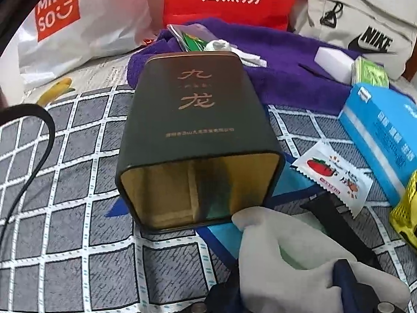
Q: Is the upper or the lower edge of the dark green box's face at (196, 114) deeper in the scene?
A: upper
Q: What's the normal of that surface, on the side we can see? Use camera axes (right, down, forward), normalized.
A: [0.01, -0.68, -0.74]
